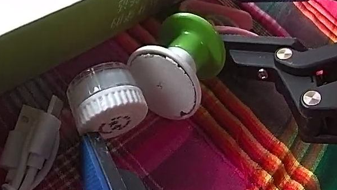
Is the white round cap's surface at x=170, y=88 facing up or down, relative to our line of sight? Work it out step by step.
Normal (right, down, forward): (-0.43, 0.59, -0.68)
Result: down
